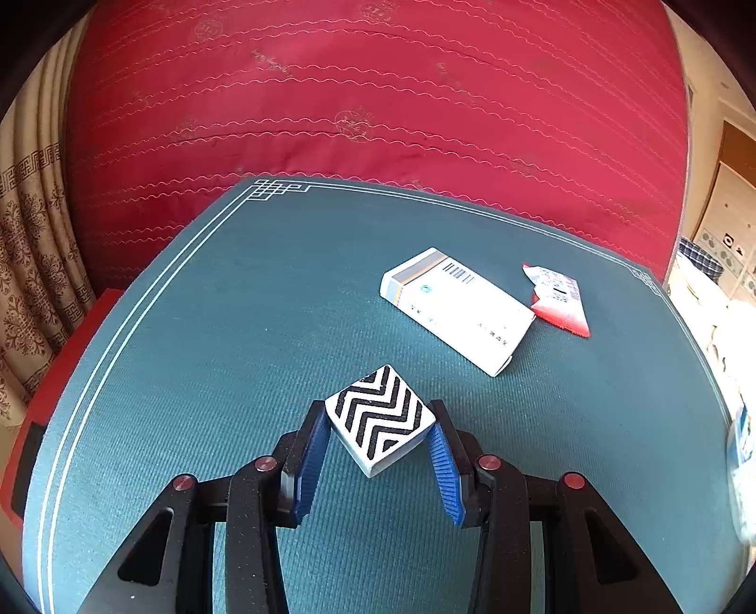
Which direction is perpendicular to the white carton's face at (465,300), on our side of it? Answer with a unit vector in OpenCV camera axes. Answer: (0.13, -0.71, -0.69)
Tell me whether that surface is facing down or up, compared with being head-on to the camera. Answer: up
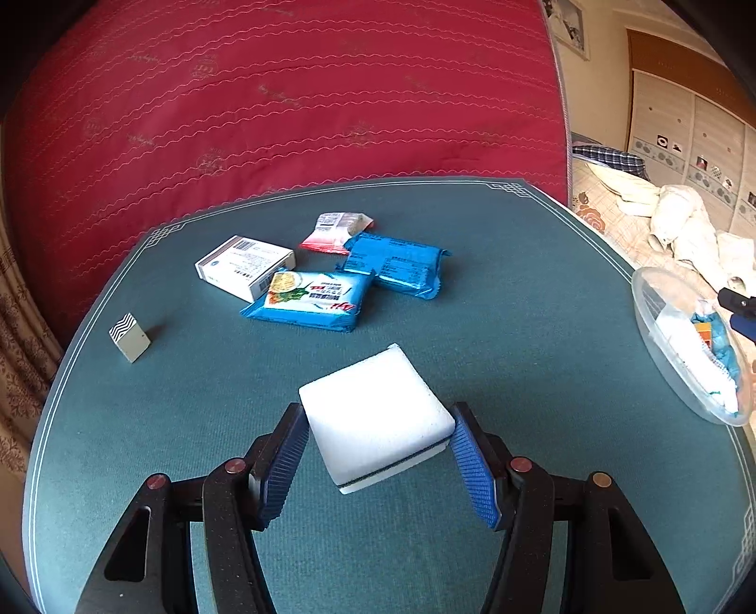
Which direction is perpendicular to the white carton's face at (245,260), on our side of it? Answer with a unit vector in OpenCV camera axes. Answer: (-0.03, -0.73, -0.68)
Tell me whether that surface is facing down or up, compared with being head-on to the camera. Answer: up
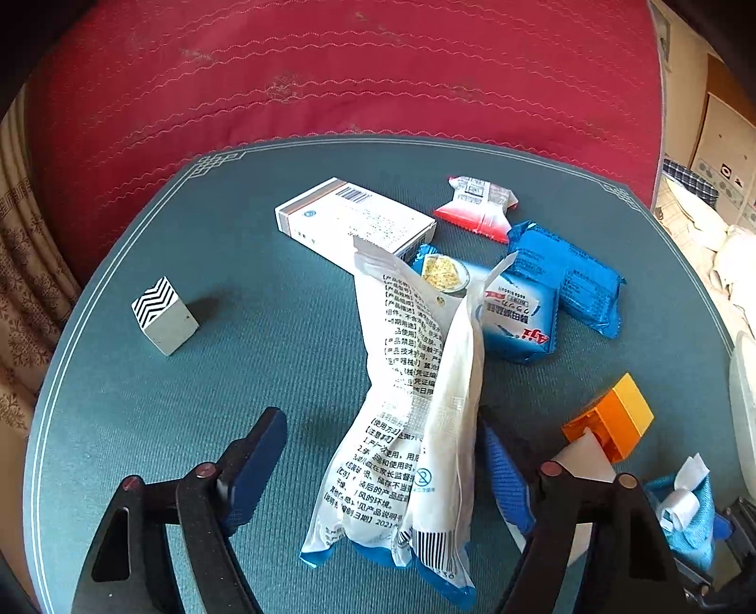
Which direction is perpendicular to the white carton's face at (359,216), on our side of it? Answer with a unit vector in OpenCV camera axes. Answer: (0.02, -0.61, -0.79)
